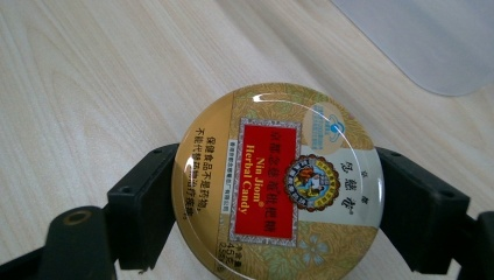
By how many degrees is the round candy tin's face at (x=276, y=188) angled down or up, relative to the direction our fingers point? 33 deg up.
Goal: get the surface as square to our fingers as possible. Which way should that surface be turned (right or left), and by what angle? Turn it 2 deg right.
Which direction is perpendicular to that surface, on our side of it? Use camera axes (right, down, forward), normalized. x=-0.02, y=-0.26, z=-0.97
